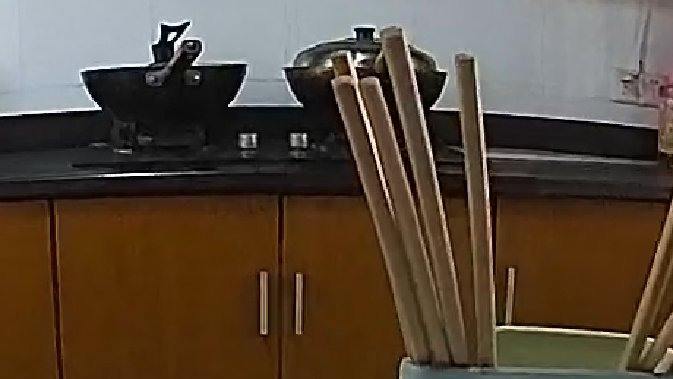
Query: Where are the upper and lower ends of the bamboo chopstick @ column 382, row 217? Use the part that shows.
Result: column 339, row 74 and column 421, row 362
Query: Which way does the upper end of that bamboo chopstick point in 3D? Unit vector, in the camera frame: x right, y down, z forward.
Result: x=-0.26, y=-0.85, z=-0.46
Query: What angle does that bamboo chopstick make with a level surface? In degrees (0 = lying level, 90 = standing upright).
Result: 62 degrees.
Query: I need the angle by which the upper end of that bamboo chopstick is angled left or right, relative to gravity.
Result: Left by 17 degrees.
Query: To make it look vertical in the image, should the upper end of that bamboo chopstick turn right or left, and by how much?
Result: Turn it right by 16 degrees.
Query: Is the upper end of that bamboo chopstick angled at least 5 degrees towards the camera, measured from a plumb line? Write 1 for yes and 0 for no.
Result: 1
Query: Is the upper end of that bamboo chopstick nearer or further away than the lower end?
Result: Nearer.
